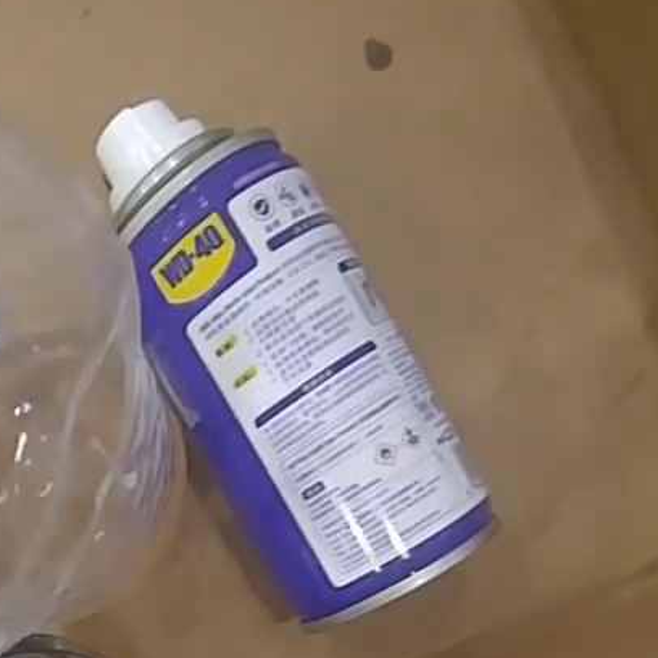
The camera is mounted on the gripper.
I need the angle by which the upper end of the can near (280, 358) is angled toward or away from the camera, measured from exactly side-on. away by 8°
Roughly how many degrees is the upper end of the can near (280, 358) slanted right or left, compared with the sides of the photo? left by 27°
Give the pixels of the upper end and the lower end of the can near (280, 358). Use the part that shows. (140, 95) and (398, 597)
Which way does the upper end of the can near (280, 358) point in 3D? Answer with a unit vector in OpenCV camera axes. x=-0.50, y=-0.86, z=0.12
